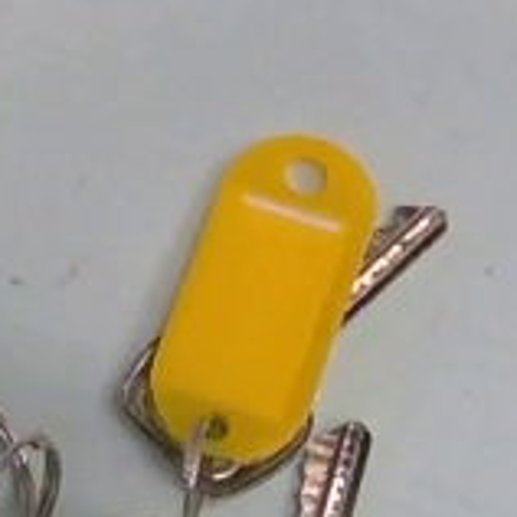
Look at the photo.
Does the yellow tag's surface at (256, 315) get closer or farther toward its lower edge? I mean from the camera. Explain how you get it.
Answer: Normal (right, down, forward): (0.12, -0.36, -0.93)
Result: closer
